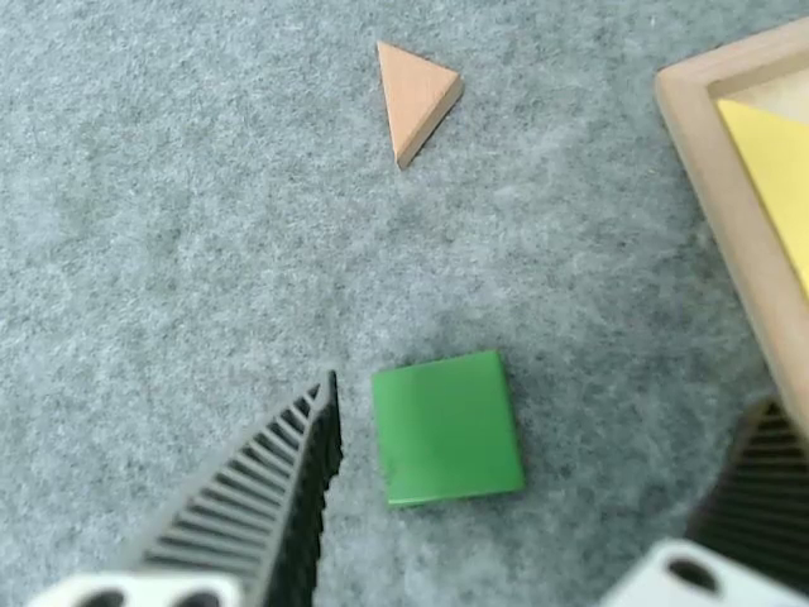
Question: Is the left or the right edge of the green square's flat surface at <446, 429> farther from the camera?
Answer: The left edge

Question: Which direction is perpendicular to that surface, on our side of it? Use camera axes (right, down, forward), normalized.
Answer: [-0.29, -0.24, -0.93]

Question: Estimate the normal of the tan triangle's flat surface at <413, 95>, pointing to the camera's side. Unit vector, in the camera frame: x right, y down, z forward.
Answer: [-0.34, -0.24, -0.91]

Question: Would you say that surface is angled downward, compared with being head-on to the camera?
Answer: No

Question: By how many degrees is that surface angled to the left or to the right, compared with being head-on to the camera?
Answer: 22 degrees to the left

